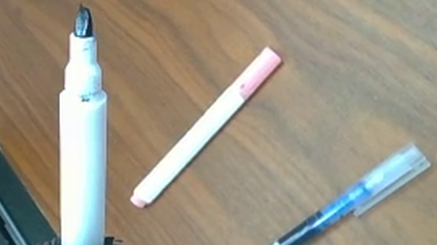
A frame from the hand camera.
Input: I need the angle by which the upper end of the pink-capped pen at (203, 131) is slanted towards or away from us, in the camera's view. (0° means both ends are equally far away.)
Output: Towards by 11°.
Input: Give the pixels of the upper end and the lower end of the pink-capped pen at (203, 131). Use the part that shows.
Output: (275, 52) and (135, 205)
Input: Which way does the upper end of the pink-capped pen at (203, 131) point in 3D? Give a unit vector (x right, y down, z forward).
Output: (0.66, -0.73, -0.16)
